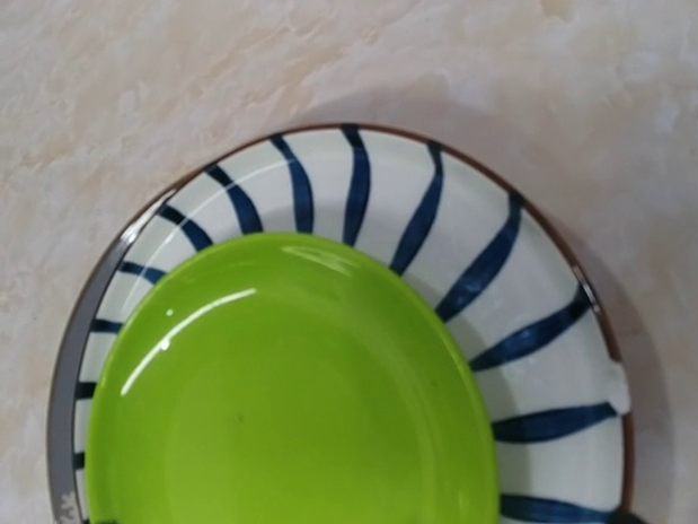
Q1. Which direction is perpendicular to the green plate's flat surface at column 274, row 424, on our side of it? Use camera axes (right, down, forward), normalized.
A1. [-0.41, -0.17, -0.89]

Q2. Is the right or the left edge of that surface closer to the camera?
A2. Right.

